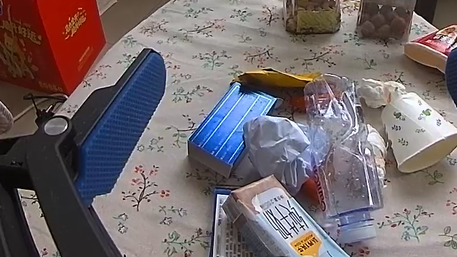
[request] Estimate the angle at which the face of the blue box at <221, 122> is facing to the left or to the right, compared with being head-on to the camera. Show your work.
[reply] Normal (right, down, forward): x=-0.06, y=-0.65, z=-0.76
Result: to the left by 6 deg
